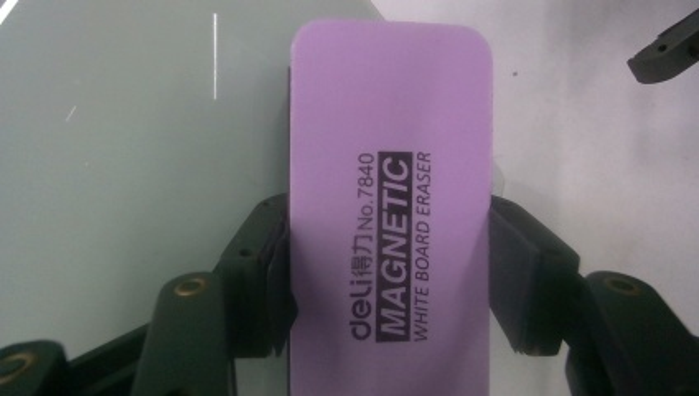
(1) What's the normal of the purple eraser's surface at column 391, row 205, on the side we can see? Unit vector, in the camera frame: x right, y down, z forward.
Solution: (0.06, 0.02, -1.00)
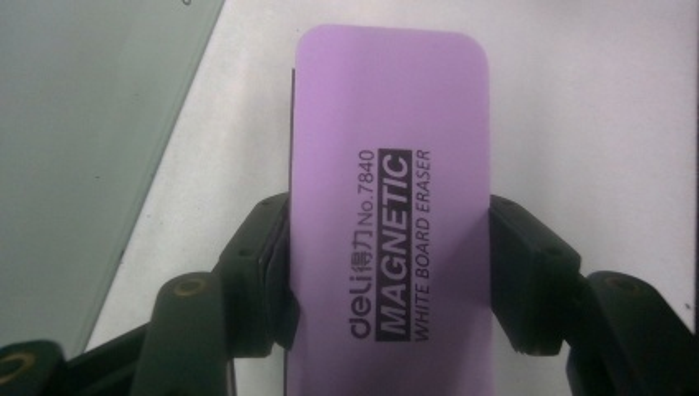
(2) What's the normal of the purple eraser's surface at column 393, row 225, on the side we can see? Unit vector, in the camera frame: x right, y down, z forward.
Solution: (0.08, -0.12, -0.99)
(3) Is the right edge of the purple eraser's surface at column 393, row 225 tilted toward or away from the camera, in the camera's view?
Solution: away from the camera
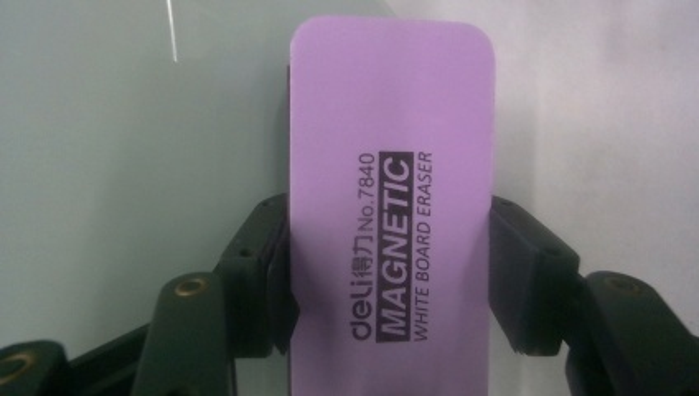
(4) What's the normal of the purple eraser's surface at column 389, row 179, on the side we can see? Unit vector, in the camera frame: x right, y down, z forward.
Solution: (-0.01, 0.09, -1.00)
